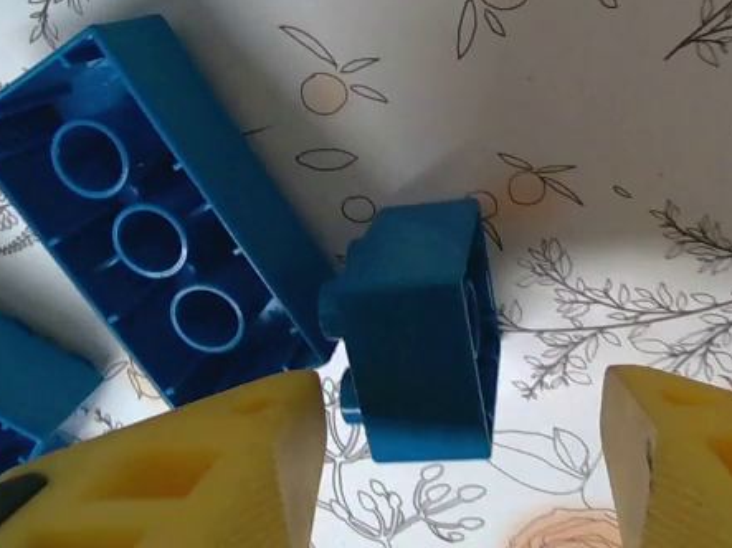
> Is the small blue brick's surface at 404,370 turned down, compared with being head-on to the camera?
yep
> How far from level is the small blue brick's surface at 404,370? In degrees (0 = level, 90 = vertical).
5°
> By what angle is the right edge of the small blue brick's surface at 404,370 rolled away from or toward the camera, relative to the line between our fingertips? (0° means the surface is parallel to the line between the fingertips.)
toward by 10°
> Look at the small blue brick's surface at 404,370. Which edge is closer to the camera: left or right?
right
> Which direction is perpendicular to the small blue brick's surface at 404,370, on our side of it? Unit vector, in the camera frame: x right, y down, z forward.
(-0.28, 0.52, -0.81)
